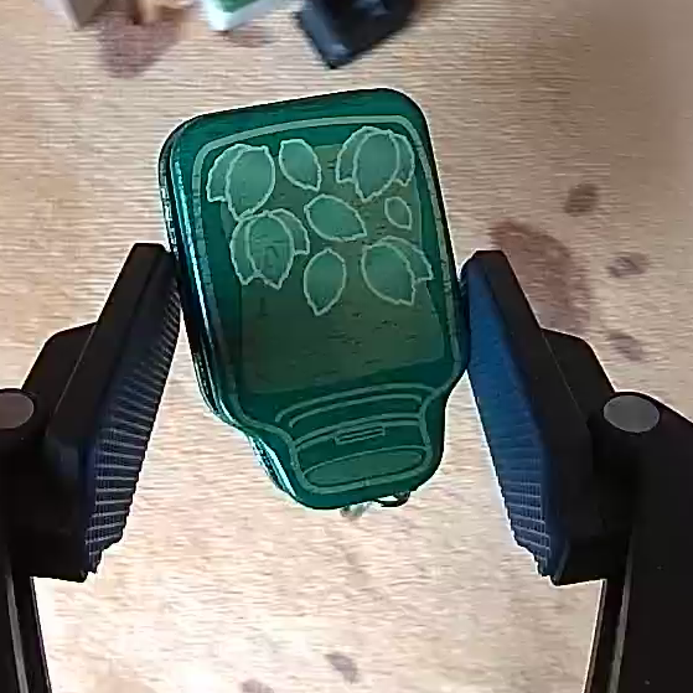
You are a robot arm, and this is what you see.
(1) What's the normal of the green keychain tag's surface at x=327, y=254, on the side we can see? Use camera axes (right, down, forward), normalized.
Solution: (0.18, 0.17, -0.97)
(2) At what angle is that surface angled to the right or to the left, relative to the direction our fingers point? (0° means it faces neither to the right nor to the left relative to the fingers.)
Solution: 8° right
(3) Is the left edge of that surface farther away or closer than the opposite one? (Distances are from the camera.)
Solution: Closer
